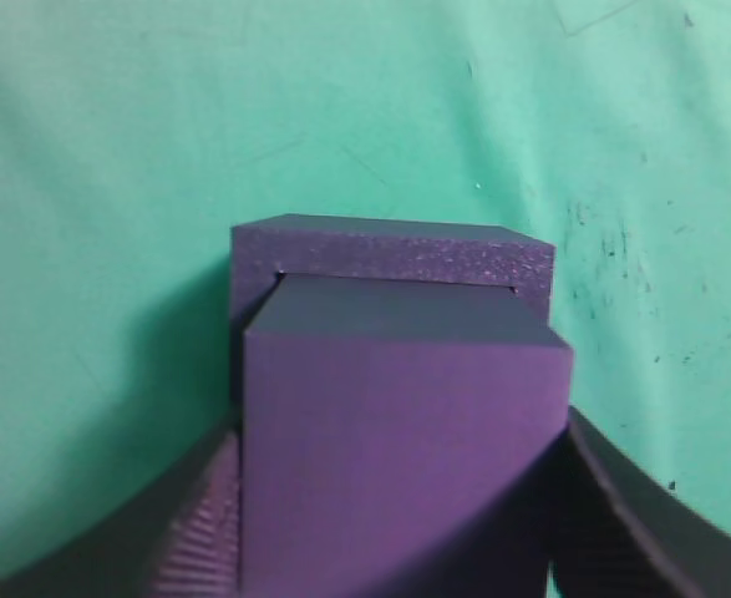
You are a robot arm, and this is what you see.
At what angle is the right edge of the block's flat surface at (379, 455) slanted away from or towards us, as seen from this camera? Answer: 3° away from us
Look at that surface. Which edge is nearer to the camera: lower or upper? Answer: the upper edge
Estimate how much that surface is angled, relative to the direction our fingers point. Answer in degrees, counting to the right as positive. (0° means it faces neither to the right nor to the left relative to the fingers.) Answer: 3
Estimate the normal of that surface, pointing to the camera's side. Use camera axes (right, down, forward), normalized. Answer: (0.02, 0.19, -0.98)
